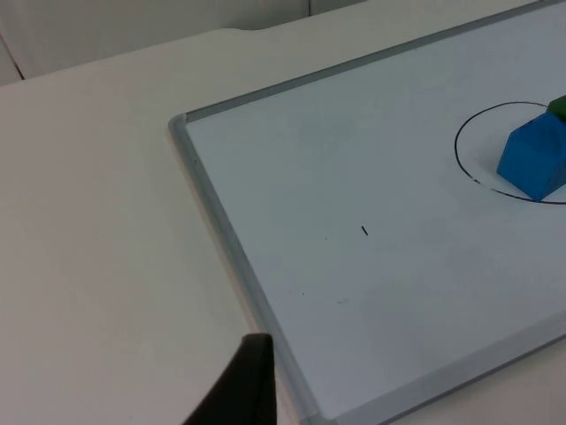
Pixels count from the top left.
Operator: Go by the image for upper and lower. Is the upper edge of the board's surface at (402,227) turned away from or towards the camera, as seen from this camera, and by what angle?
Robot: 40° away
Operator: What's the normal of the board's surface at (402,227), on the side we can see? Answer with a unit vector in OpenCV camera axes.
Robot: [-0.07, -0.66, -0.75]
